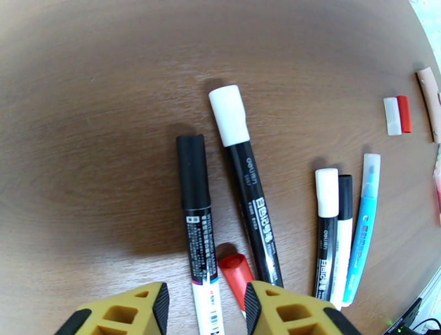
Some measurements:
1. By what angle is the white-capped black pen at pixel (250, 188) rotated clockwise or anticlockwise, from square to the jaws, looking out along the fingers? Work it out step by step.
Ends: upper (222, 86); lower (272, 289)
Axis, lower to upper (right, down, forward): [-0.26, -0.96, -0.06]
Fingers: [-0.05, -0.43, 0.90]
Result: Anticlockwise by 17 degrees.
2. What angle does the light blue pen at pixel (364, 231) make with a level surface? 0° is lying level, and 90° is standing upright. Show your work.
Ends: upper (371, 154); lower (343, 306)
Axis, lower to upper (right, down, forward): [0.10, -0.99, 0.05]
Up: [0.25, 0.01, -0.97]
Result: 2 degrees.
